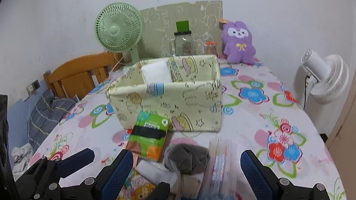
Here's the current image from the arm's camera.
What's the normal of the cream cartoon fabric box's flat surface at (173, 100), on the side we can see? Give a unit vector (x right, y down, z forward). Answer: x=-0.16, y=0.56, z=-0.82
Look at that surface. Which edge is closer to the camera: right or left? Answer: right
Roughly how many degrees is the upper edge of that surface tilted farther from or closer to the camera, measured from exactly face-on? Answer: 35 degrees closer
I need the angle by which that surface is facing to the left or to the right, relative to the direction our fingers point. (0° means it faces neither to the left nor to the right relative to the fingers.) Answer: 7 degrees left
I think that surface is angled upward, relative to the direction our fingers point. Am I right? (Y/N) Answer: N
